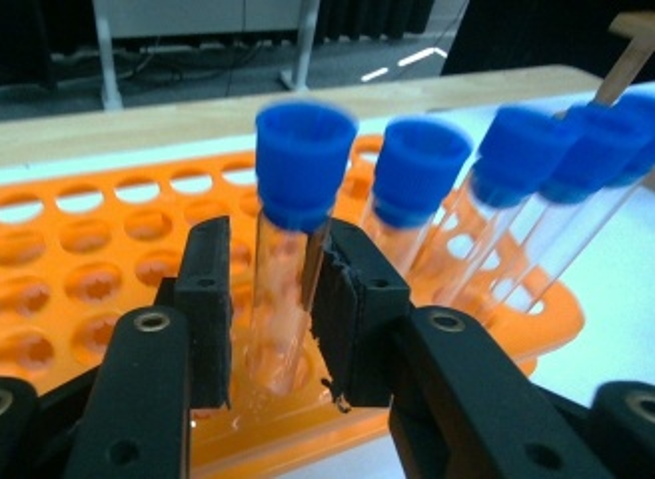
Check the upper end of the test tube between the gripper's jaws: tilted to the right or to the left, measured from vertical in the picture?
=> Right
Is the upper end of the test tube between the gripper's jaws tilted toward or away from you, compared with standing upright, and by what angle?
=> Away by 1 deg
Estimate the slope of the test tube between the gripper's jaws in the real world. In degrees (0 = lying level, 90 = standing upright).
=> 87 deg
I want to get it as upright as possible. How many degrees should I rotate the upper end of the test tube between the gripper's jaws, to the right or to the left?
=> Turn it right by 3 deg
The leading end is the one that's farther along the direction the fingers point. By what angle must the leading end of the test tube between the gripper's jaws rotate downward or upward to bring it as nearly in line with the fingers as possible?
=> Turn it up by 65 deg
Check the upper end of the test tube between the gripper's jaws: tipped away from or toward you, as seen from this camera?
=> Toward
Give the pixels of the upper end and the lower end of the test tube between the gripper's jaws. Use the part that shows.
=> (310,102) and (269,392)
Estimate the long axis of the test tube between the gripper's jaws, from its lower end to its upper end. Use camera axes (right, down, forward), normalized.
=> x=0.16, y=-0.74, z=-0.66
